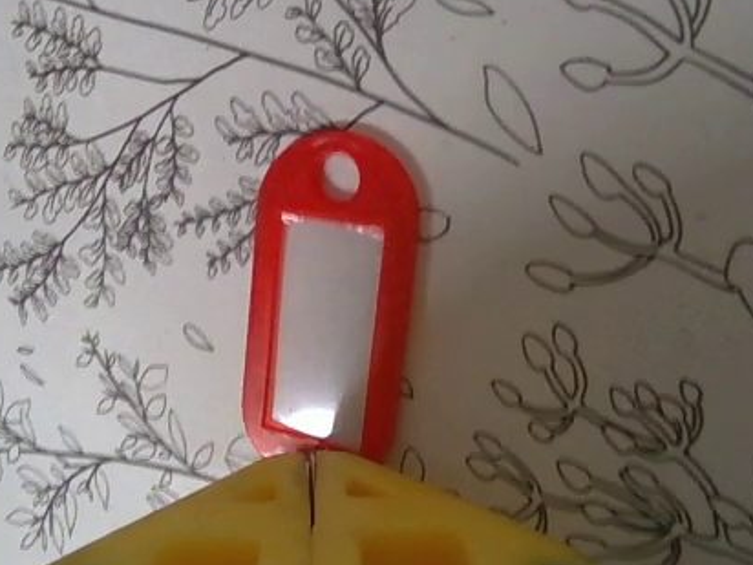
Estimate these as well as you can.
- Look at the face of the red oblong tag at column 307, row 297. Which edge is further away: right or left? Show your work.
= Normal (right, down, forward): [-0.38, 0.23, -0.90]
Result: left
